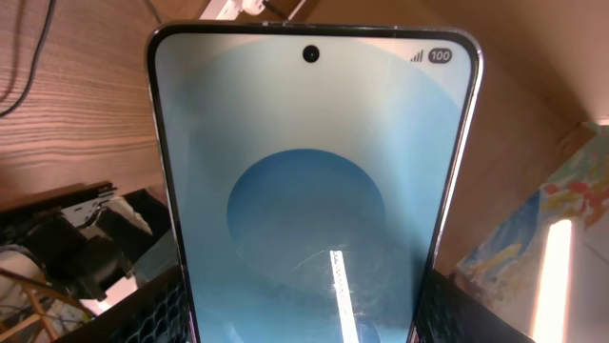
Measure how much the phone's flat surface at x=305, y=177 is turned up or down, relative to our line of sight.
Down by 23°
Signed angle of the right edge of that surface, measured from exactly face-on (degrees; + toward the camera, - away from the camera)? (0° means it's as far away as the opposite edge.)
2
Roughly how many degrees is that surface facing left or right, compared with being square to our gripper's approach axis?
Left by 1°
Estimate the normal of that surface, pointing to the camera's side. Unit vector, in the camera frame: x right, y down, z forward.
x=-0.03, y=0.37, z=-0.93
